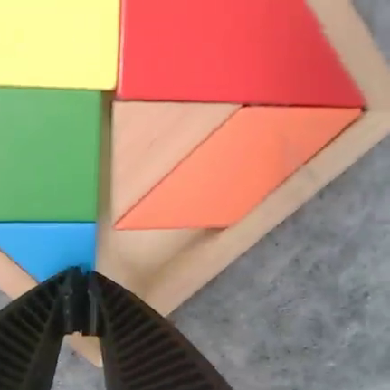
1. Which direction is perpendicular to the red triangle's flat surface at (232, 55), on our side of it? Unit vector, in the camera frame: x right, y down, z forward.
(0.32, 0.30, -0.90)
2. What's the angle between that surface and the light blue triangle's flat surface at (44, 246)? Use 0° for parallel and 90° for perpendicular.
3 deg
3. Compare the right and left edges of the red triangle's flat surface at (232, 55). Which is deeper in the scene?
Right
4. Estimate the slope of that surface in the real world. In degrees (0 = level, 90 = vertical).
3 deg
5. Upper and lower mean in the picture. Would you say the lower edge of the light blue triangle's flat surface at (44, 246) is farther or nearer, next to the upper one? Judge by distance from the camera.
Farther
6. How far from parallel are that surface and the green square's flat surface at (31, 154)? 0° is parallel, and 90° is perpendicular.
2 deg
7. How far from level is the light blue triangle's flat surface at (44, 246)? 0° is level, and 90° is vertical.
4 deg
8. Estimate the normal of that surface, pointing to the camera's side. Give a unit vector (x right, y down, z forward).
(0.29, 0.33, -0.90)
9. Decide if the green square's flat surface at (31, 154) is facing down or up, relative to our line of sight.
Down
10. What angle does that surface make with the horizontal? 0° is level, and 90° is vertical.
3 deg
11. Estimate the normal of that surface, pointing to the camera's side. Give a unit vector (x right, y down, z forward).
(0.27, 0.31, -0.91)
